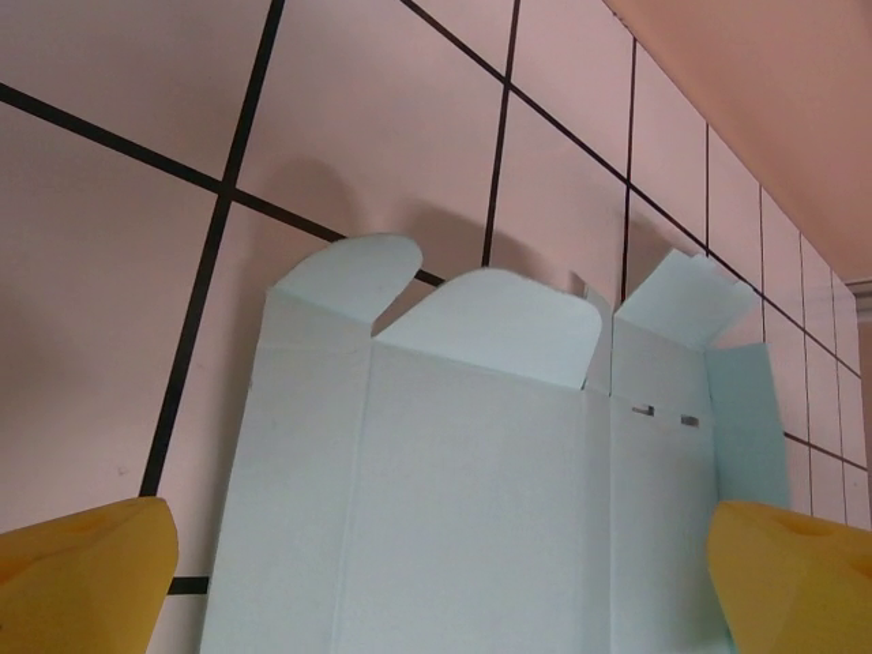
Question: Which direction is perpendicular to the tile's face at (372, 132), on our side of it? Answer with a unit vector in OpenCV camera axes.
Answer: x=0.65, y=-0.11, z=-0.75

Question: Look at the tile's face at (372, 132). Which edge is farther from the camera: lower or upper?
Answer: Upper.

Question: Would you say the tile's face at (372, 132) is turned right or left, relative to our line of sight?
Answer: Right.

